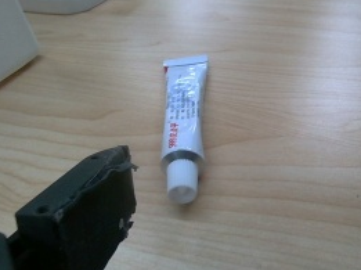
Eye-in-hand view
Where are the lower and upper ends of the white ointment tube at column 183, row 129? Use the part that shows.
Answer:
column 180, row 202 and column 187, row 54
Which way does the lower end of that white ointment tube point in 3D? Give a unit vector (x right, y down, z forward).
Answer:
(-0.04, 0.63, -0.78)
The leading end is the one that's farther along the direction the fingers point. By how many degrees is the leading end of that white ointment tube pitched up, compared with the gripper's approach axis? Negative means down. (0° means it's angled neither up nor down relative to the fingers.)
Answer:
24
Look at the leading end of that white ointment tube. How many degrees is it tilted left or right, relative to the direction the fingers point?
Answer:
Left by 7°.
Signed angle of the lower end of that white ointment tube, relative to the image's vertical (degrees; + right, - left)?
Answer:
-3
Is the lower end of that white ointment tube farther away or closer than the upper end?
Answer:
Closer.
